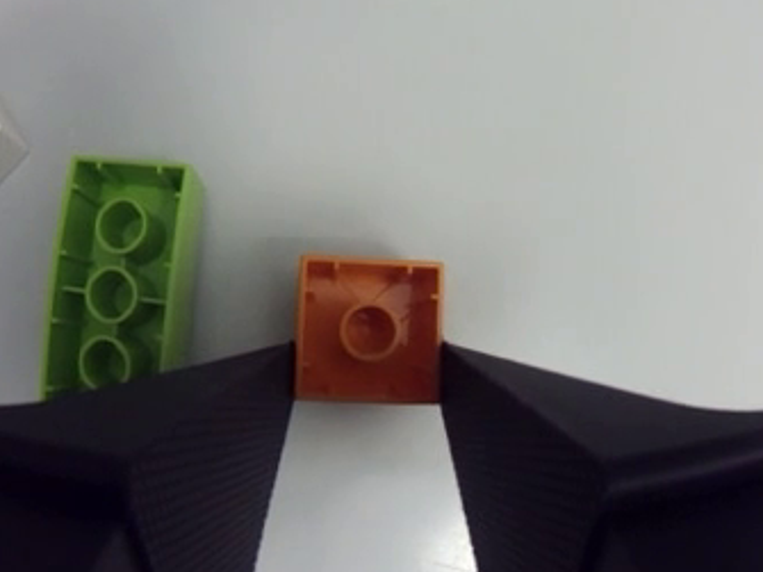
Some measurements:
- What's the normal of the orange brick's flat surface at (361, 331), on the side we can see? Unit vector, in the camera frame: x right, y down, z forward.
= (0.06, -0.18, -0.98)
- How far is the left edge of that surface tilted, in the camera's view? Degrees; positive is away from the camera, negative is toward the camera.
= -1
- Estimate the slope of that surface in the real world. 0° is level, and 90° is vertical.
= 6°
